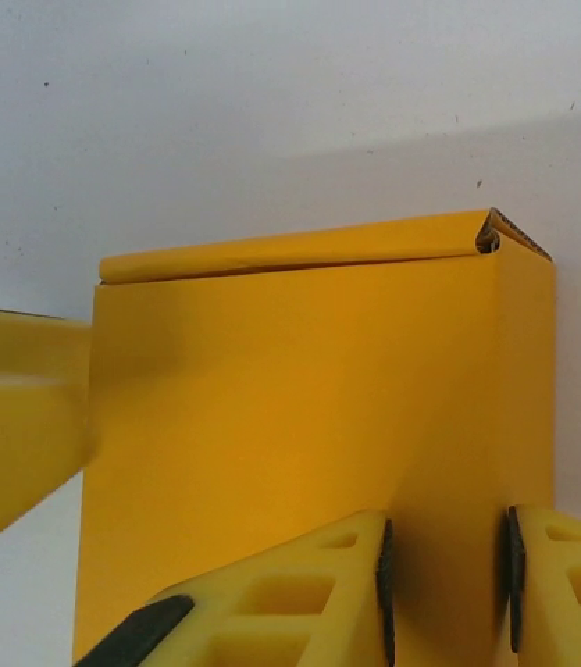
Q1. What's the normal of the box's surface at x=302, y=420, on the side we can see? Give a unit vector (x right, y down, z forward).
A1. x=-0.64, y=-0.07, z=-0.76

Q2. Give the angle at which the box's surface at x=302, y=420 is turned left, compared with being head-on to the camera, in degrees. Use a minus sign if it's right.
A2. 39

